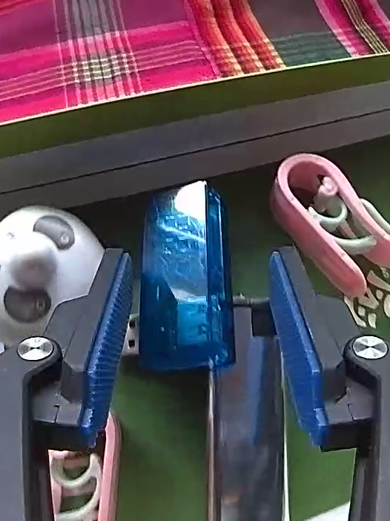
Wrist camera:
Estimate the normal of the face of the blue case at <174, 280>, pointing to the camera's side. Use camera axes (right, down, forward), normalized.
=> (-0.30, -0.35, -0.89)
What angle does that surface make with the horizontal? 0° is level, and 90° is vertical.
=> 20 degrees
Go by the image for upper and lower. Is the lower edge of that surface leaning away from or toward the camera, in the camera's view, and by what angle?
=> toward the camera by 19 degrees
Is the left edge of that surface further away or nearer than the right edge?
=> further away
